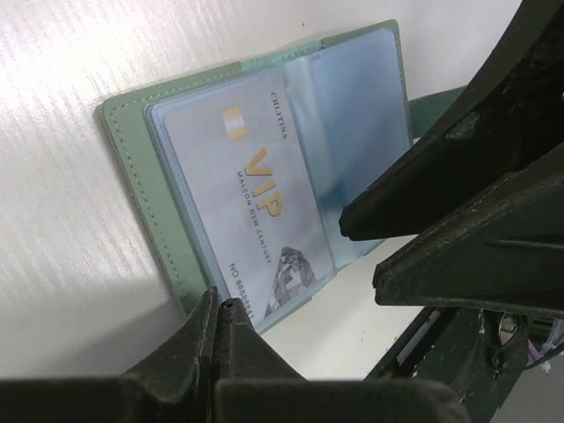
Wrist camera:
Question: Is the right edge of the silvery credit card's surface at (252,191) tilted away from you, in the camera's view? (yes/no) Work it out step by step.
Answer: Normal (right, down, forward): x=0.64, y=-0.01, z=-0.77
Result: Yes.

